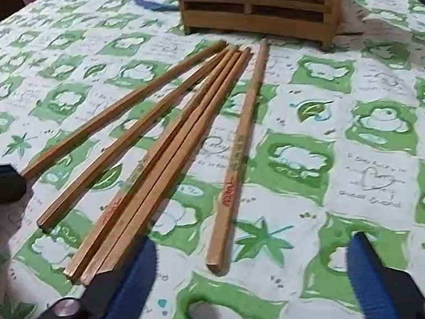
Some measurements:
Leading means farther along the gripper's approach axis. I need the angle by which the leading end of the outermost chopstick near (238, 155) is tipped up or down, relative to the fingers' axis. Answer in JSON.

{"direction": "up", "degrees": 31}

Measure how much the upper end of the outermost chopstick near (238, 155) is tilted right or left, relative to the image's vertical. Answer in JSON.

{"direction": "right", "degrees": 13}

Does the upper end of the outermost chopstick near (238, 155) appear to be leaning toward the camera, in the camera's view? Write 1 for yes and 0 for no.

0

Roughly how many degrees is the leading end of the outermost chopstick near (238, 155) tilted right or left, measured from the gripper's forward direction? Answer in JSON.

{"direction": "right", "degrees": 9}

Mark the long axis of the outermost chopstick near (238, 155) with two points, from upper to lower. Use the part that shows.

(265, 39) and (212, 271)

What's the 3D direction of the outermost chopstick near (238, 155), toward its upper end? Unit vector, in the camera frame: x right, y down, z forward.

x=0.21, y=-0.72, z=0.66

